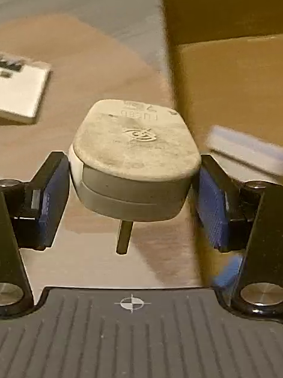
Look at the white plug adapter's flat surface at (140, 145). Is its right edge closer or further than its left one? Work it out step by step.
Normal (right, down, forward): (0.09, -0.72, -0.69)
Result: Further

